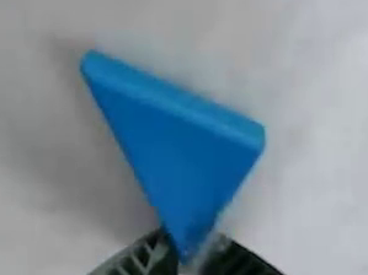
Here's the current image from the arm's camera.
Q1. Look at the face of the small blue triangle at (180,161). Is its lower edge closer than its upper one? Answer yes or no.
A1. no

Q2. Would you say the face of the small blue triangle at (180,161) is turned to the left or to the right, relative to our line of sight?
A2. left

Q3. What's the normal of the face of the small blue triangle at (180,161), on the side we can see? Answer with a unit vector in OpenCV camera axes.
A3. x=-0.13, y=0.52, z=-0.85

